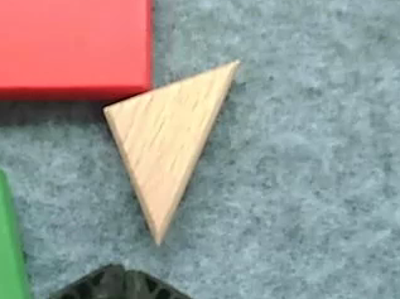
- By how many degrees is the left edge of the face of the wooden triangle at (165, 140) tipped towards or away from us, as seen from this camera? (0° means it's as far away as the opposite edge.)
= 0°
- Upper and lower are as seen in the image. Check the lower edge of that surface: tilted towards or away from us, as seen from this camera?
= towards
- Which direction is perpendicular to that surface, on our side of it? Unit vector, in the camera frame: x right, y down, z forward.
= x=0.06, y=-0.20, z=-0.98
